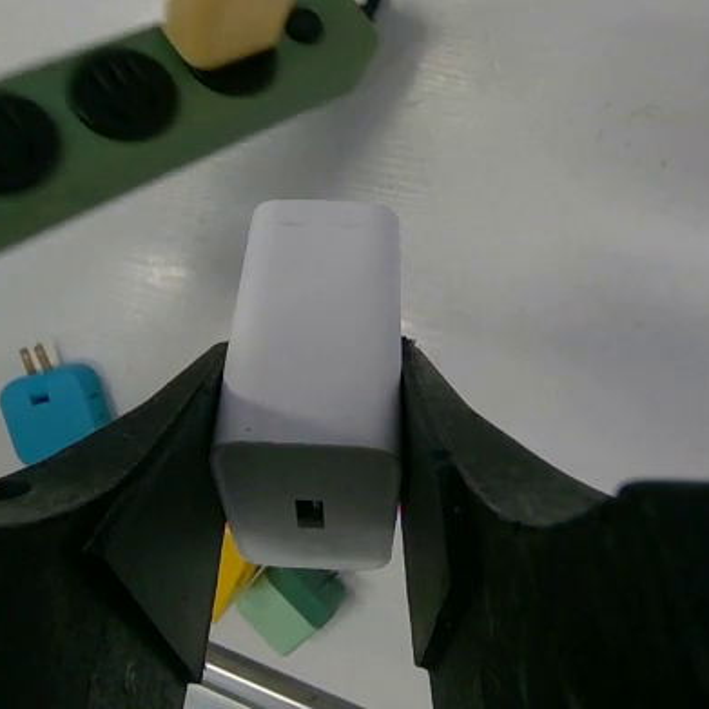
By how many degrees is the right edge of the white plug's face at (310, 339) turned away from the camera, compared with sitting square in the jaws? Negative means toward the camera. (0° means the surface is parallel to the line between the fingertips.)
0
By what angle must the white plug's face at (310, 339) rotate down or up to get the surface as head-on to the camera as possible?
turn it down by 35°
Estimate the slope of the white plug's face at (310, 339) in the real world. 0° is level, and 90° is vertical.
53°
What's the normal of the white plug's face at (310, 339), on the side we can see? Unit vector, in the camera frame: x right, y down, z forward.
(0.01, -0.55, -0.83)
